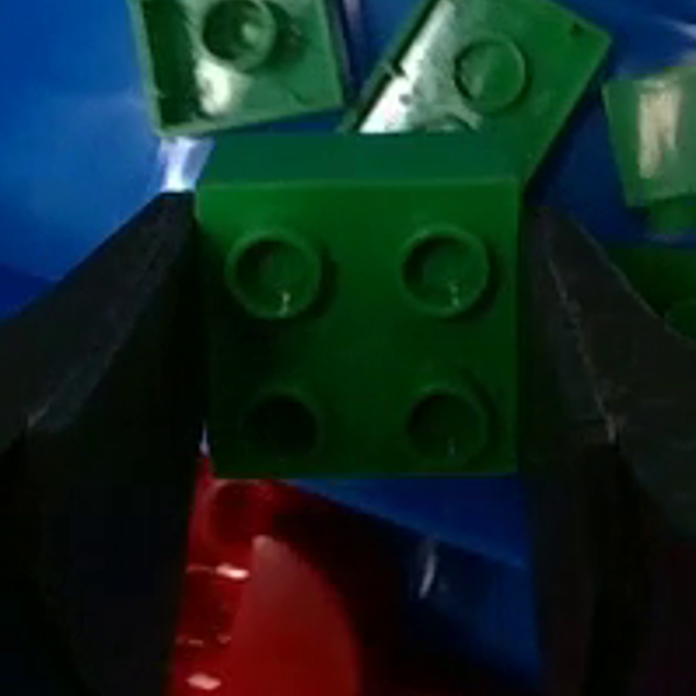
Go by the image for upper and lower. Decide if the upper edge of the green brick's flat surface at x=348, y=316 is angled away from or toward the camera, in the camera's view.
Toward.
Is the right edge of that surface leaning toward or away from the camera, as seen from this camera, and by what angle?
Toward by 4°.
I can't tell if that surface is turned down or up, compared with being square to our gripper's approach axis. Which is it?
Up.
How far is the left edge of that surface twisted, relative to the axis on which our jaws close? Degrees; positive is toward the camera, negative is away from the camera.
-1
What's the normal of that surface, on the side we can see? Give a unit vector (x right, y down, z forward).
(-0.07, 0.33, -0.94)
